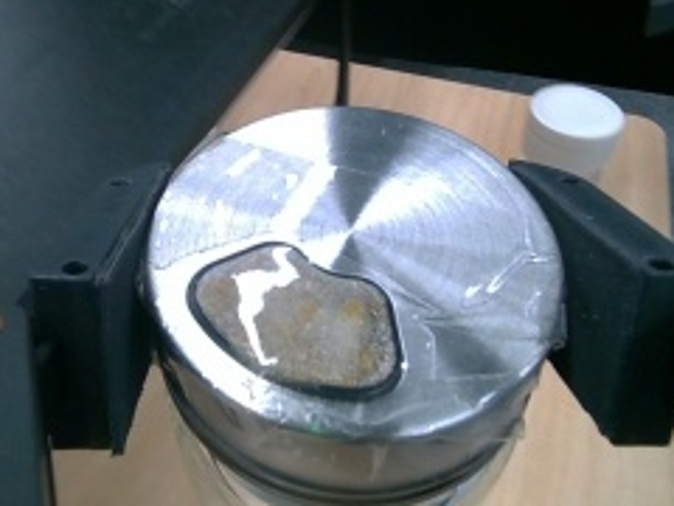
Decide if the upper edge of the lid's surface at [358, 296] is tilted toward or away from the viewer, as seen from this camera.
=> Away.
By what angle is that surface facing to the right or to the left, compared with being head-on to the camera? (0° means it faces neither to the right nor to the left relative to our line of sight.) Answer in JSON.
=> {"direction": "right", "degrees": 6}
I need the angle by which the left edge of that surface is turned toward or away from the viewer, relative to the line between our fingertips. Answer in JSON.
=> {"direction": "away", "degrees": 1}
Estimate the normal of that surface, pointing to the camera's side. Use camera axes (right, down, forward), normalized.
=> [0.06, -0.56, -0.83]
